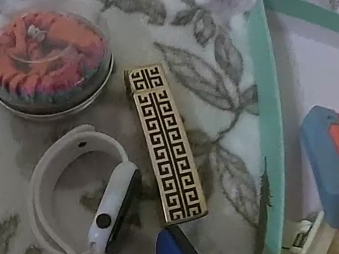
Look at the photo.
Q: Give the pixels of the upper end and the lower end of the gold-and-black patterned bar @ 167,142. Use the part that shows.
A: 140,65 and 189,220
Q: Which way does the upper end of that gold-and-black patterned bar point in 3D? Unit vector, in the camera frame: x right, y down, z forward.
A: [-0.31, -0.89, 0.32]
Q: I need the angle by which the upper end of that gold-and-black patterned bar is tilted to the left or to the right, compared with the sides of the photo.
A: 18° left.
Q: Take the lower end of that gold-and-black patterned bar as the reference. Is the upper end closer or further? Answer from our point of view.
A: Further.
